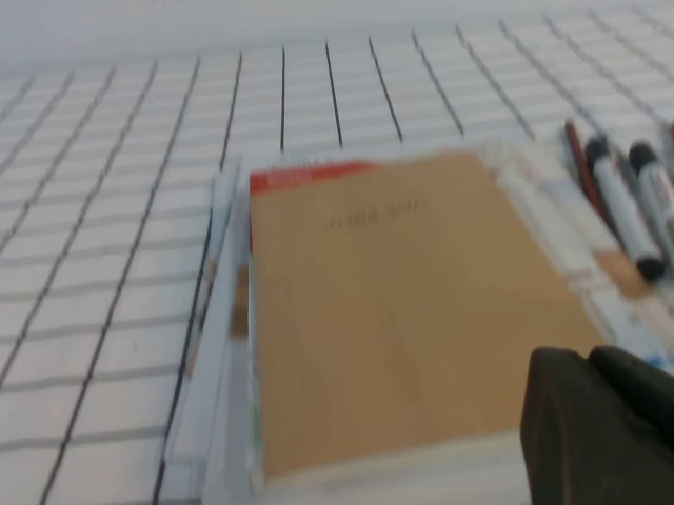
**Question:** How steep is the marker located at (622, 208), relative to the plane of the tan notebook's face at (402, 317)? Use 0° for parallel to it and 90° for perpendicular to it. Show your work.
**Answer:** Ends: upper (590, 139); lower (656, 279)
Axis, lower to upper (right, down, forward): [0.11, -0.58, 0.81]
Other normal: [-0.14, -0.79, -0.60]
Result: 2 degrees

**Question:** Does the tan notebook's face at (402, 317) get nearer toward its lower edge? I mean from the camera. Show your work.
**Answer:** Normal (right, down, forward): [-0.14, -0.79, -0.60]
Result: yes

